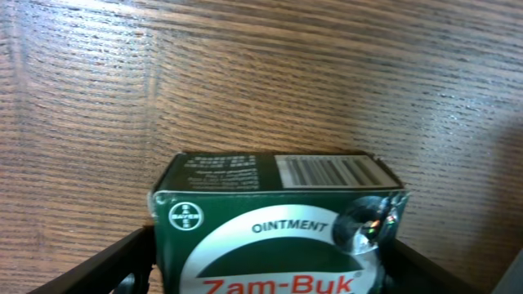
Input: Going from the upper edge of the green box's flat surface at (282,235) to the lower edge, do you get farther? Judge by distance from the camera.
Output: yes
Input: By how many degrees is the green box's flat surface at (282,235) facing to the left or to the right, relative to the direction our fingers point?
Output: 4 degrees to the right
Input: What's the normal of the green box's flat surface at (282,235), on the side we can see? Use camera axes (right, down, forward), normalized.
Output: x=0.07, y=0.32, z=-0.95
